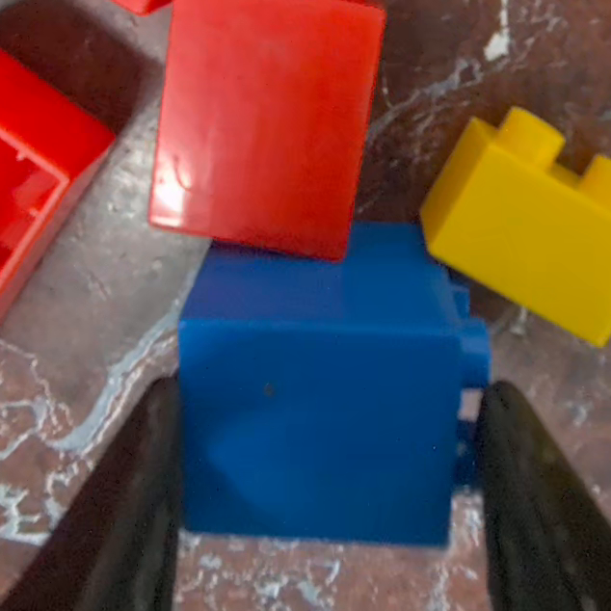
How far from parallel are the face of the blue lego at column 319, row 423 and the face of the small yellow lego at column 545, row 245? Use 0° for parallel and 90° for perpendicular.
3°
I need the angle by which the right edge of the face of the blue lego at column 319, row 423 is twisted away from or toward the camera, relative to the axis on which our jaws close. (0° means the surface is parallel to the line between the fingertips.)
toward the camera by 1°
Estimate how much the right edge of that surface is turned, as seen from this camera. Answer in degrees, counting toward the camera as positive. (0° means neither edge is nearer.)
1
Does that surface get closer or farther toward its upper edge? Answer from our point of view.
closer
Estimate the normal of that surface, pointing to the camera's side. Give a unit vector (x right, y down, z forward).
(-0.04, 0.48, -0.88)
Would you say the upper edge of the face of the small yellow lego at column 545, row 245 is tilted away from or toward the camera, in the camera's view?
toward the camera
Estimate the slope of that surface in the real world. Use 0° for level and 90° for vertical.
0°
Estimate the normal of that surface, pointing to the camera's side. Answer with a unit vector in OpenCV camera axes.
(-0.07, 0.51, -0.86)
